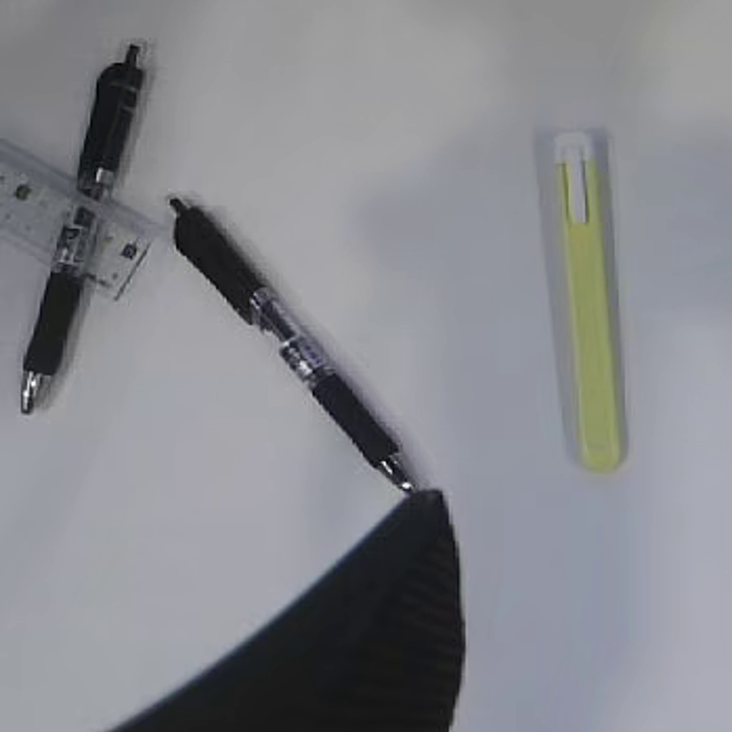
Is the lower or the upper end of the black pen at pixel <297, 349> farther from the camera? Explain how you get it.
Ends: upper <170, 200>; lower <414, 488>
Axis, lower to upper (right, down, forward): [-0.61, -0.74, 0.29]
Result: The upper end

